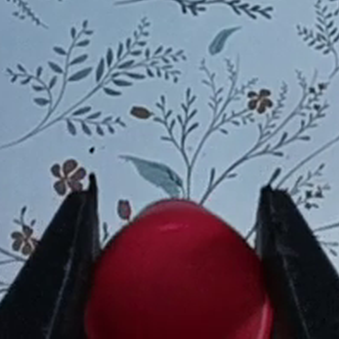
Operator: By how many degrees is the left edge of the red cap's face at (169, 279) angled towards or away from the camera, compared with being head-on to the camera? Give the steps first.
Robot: Normal (right, down, forward): [-0.02, -0.27, -0.96]
Result: away from the camera by 1 degree
